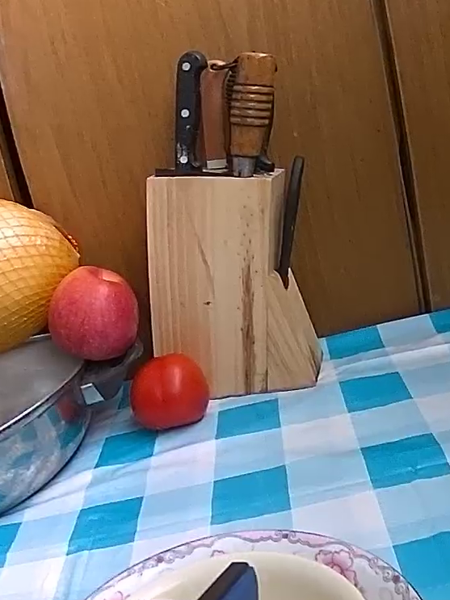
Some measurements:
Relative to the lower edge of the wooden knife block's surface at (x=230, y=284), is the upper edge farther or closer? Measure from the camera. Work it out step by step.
Normal (right, down, forward): x=-0.24, y=0.32, z=-0.92
Result: Closer

